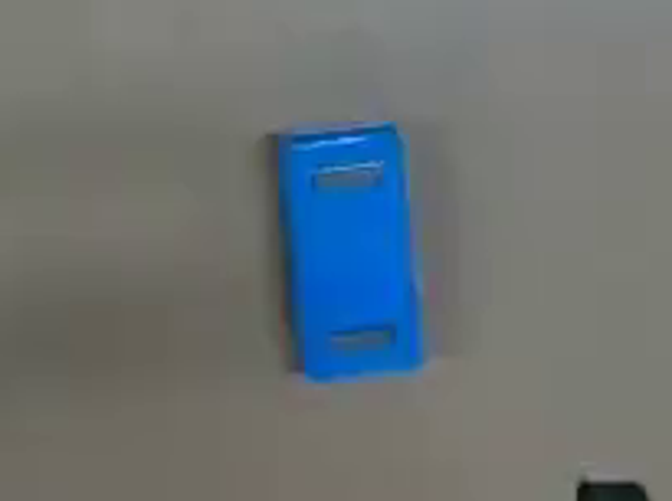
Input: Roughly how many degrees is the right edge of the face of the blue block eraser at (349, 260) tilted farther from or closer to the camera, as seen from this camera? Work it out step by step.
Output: Normal (right, down, forward): [0.07, 0.21, -0.98]
Result: 5° farther from the camera
